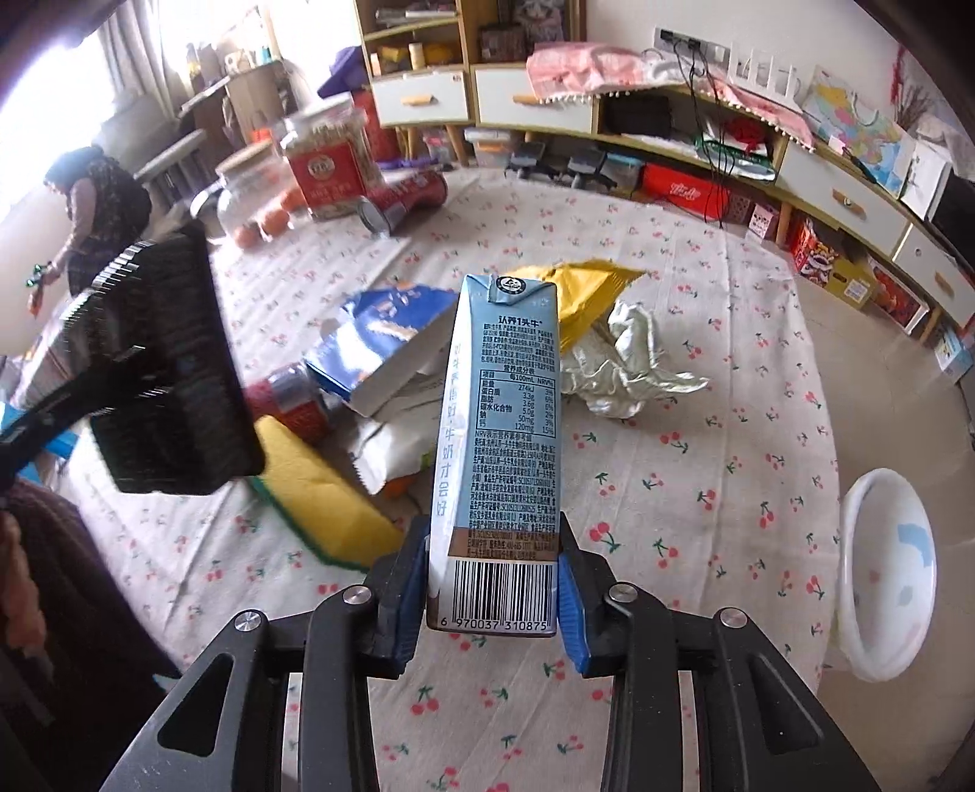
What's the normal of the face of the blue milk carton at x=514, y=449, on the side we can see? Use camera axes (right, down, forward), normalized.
[0.15, -0.42, -0.90]
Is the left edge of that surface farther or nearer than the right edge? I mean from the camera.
nearer
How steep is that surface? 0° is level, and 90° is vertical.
16°
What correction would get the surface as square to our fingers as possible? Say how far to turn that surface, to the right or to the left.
turn it left by 11°
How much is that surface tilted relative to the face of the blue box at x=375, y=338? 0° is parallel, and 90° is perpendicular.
26°
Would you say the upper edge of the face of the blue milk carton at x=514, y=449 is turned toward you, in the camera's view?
no
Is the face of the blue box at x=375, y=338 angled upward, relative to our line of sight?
yes
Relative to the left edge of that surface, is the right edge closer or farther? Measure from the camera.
closer
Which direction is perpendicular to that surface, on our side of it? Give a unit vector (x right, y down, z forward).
[-0.20, -0.65, -0.74]
